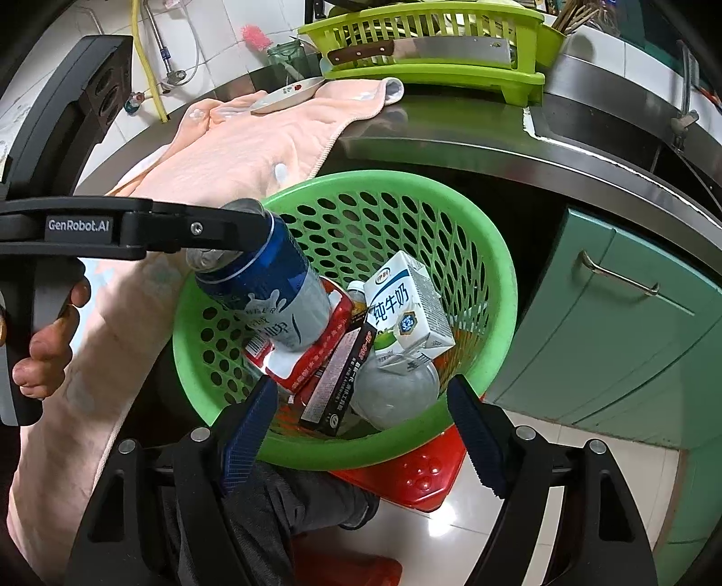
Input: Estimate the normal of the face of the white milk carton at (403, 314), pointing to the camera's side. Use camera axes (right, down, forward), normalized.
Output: [-0.75, -0.39, -0.54]
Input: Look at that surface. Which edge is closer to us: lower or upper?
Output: lower
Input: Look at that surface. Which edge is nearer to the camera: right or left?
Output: right
